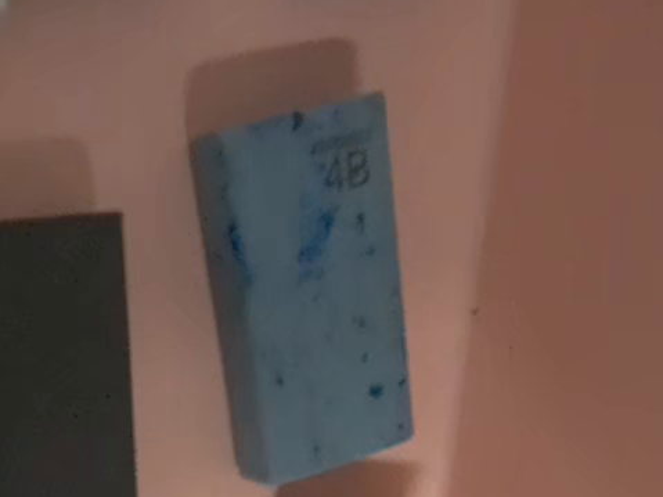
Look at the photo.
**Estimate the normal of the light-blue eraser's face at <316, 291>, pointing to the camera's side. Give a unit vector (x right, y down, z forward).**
x=0.55, y=0.01, z=-0.84

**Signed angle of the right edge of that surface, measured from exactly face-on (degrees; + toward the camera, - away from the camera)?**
-32

